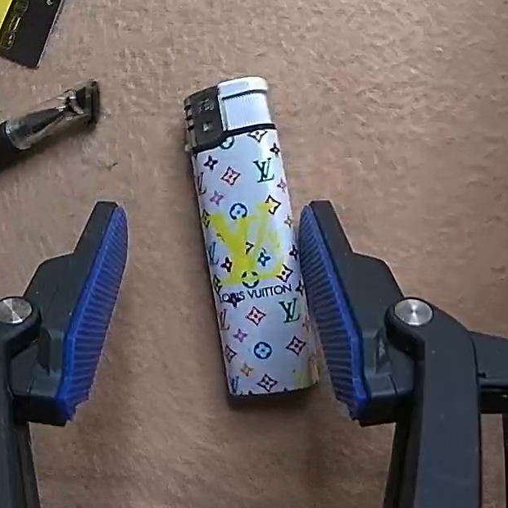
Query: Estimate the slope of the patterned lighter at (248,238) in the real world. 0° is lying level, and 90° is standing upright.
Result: 3 degrees.
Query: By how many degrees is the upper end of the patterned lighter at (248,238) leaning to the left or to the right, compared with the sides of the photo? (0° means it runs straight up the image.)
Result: Left by 11 degrees.
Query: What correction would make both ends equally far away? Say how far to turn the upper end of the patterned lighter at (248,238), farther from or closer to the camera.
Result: Turn it farther from the camera by 3 degrees.
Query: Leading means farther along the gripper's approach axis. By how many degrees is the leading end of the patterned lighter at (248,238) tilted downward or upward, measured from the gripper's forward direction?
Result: Up by 60 degrees.
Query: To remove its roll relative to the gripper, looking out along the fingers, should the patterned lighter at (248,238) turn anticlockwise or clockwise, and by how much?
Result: Turn it clockwise by 12 degrees.
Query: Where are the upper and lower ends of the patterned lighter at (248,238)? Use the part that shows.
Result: (218,82) and (277,393)
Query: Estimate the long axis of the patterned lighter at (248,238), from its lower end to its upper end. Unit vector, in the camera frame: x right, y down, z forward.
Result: [-0.19, -0.98, -0.08]
